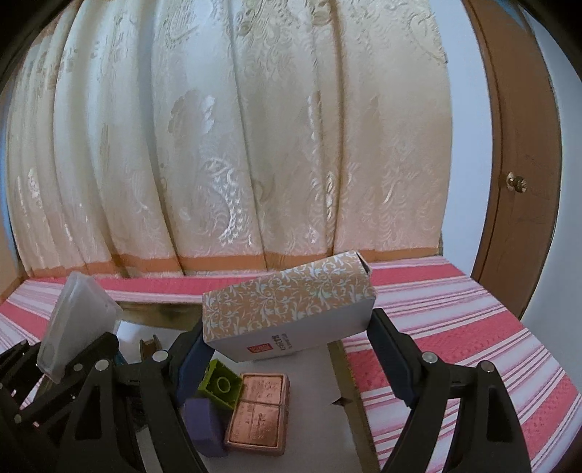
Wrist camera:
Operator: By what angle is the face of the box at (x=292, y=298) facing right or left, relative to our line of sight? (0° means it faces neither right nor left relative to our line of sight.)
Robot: 10 degrees left
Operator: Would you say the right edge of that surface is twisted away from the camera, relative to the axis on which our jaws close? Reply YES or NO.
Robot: NO
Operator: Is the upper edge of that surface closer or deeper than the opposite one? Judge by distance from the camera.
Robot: deeper
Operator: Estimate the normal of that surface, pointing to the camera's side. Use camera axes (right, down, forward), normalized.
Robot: x=-0.17, y=-0.64, z=-0.75
